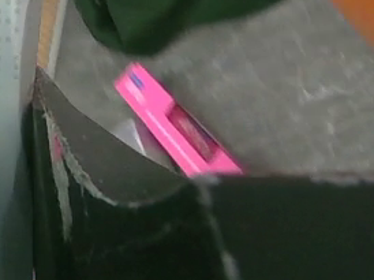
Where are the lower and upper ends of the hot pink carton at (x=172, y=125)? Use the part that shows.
(x=226, y=184) and (x=122, y=71)
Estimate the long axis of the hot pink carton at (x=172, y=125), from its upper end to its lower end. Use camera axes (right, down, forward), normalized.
(0.54, 0.62, -0.57)
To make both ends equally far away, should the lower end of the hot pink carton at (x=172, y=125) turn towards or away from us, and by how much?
turn it 37 degrees away from us
